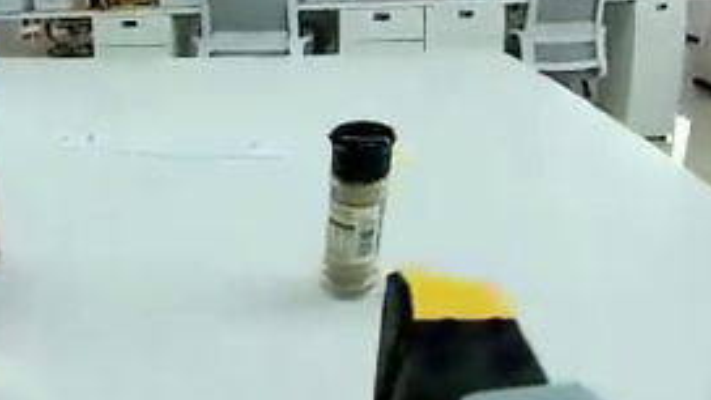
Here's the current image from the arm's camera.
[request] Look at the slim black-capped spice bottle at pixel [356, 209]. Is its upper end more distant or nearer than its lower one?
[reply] Nearer.
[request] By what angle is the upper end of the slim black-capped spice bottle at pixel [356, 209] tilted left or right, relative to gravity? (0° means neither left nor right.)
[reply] Left by 1 degree.
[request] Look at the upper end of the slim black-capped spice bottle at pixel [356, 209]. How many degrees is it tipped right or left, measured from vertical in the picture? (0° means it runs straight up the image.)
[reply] Right by 5 degrees.
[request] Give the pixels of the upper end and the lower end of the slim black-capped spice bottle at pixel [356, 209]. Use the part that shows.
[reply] [361, 121] and [346, 297]
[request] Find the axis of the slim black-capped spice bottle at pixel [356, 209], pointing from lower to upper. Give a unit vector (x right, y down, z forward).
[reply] (0.04, -0.91, -0.41)
